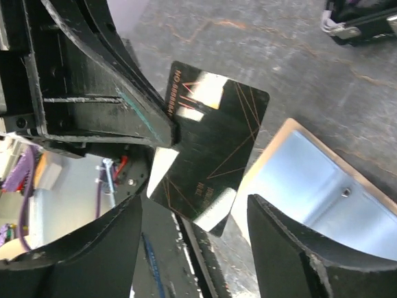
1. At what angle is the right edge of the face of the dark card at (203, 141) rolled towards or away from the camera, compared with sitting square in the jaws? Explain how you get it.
Normal (right, down, forward): (-0.43, 0.23, -0.87)
Line between the fingertips: (1.00, 0.00, 0.00)
Result: Towards by 26°
